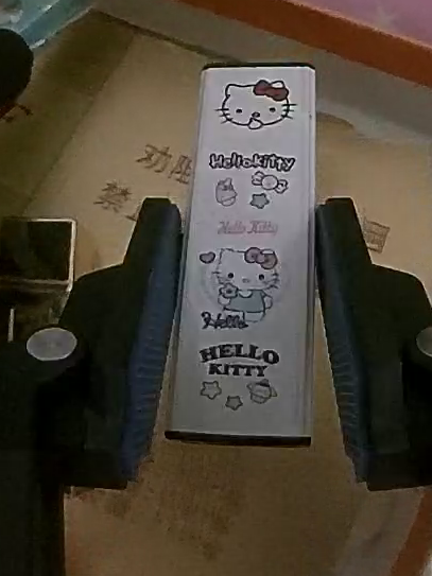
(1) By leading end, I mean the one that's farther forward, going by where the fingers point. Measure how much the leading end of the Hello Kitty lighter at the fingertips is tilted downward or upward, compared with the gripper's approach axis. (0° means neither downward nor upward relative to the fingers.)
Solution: 38 degrees upward
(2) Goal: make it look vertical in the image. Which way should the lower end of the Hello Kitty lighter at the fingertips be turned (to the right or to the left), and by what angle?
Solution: turn it 4 degrees to the right
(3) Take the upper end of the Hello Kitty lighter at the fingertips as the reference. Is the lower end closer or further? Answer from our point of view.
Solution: closer
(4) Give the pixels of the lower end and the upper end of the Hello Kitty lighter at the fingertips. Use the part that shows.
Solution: (x=230, y=442) and (x=259, y=62)
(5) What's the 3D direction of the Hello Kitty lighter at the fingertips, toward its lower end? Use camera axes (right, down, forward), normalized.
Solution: x=-0.09, y=0.96, z=-0.27
